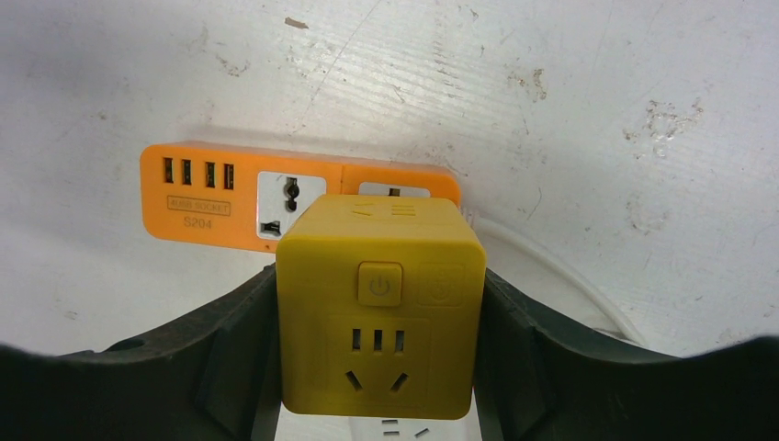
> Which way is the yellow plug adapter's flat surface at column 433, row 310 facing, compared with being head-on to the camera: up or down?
Down.
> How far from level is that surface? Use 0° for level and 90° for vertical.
6°.
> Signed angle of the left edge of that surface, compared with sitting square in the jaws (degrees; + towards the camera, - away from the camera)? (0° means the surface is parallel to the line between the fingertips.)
-1
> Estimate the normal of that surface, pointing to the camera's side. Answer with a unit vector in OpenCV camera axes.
x=0.00, y=0.16, z=-0.99
